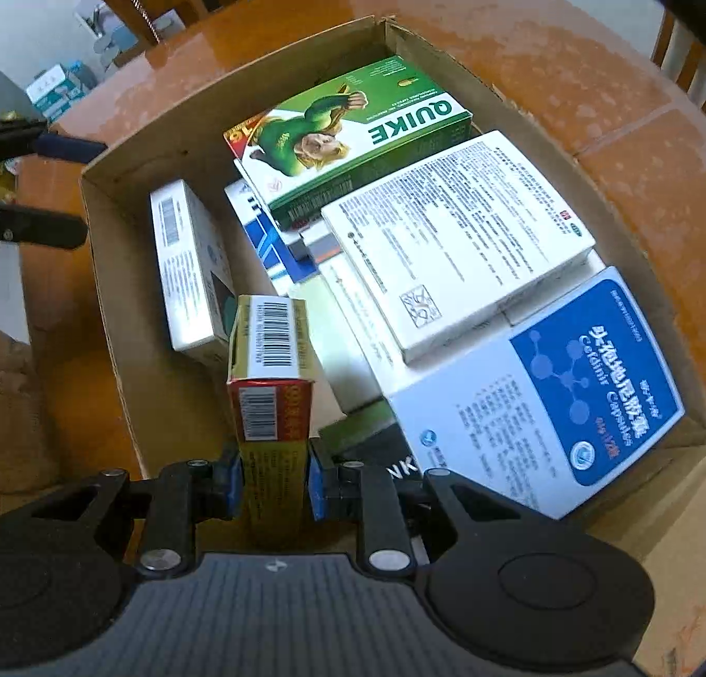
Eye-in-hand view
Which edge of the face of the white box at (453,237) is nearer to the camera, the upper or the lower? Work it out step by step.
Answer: Normal (right, down, forward): (-0.16, -0.27, -0.95)
Result: The lower edge
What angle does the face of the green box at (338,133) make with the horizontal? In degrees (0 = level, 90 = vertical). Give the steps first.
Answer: Normal (right, down, forward): (-0.11, -0.24, -0.96)
Up: (-0.11, -0.23, -0.97)
Result: 1 degree
